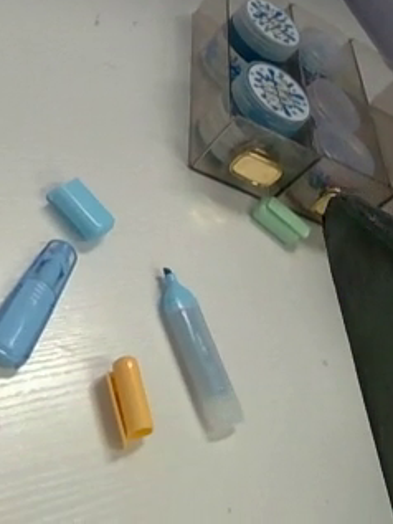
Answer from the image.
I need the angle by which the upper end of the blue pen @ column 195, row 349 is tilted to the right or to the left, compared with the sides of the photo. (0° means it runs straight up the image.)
to the left by 22°
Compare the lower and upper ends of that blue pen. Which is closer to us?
the lower end
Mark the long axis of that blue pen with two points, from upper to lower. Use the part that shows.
column 162, row 269 and column 229, row 434
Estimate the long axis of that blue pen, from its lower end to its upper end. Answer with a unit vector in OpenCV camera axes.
[-0.38, -0.89, 0.25]
